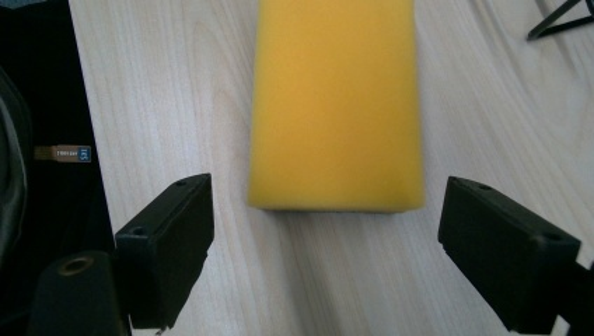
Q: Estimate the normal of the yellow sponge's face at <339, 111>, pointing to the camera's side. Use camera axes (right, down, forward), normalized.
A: (-0.02, -0.18, -0.98)
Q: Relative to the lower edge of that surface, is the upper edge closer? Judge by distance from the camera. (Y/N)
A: N
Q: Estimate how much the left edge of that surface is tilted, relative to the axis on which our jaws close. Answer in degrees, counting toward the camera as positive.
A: -2
